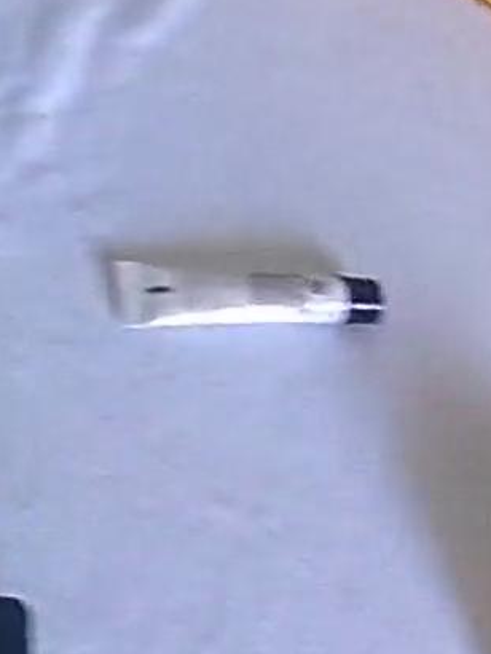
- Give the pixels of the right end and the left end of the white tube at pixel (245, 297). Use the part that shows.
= (385, 304) and (104, 292)
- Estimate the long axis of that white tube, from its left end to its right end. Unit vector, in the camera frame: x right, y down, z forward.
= x=0.98, y=0.02, z=0.17
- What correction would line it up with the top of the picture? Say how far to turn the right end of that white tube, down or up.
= Turn it 2 degrees up
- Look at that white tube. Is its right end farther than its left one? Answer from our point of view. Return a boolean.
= True
